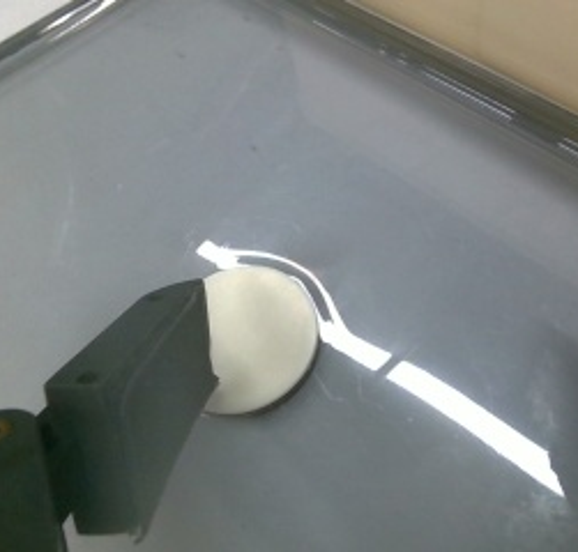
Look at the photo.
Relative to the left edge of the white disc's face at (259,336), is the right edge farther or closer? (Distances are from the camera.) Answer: Closer.
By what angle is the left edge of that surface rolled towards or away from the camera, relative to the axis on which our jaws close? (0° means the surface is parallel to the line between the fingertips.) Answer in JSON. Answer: {"direction": "away", "degrees": 6}
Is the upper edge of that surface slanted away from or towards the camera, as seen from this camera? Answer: Away.
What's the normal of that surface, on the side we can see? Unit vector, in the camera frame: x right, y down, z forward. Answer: (-0.21, -0.46, -0.86)
